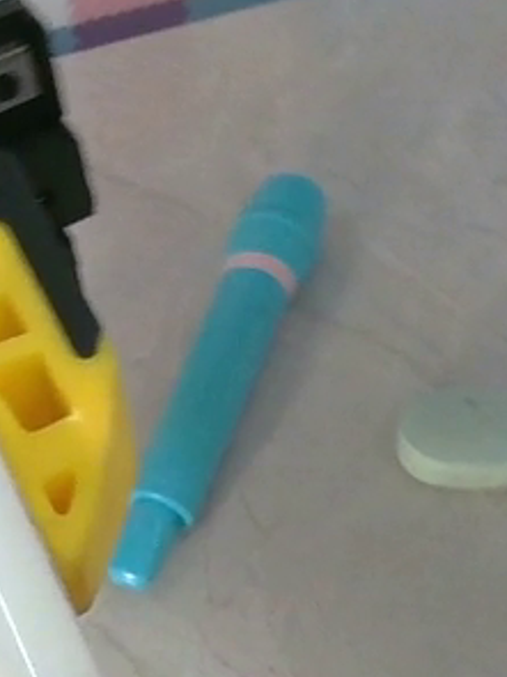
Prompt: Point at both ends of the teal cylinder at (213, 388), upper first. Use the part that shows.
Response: (304, 177) and (128, 588)

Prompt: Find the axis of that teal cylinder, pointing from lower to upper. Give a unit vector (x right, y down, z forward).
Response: x=0.30, y=-0.76, z=0.57

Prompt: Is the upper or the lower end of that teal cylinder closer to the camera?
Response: Lower

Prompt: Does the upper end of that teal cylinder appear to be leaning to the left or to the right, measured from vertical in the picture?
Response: Right

